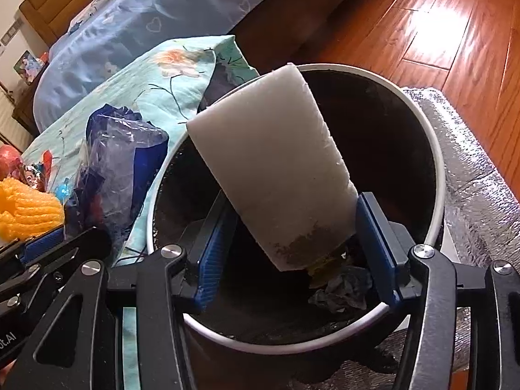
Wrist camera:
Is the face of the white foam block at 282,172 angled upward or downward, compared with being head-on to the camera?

Down

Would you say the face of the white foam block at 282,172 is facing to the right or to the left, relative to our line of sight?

Right

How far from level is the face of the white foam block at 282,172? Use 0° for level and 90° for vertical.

58°

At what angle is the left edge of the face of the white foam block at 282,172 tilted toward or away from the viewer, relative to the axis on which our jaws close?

17° toward

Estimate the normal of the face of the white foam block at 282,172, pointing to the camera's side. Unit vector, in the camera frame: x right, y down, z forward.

(0.18, 0.31, -0.94)

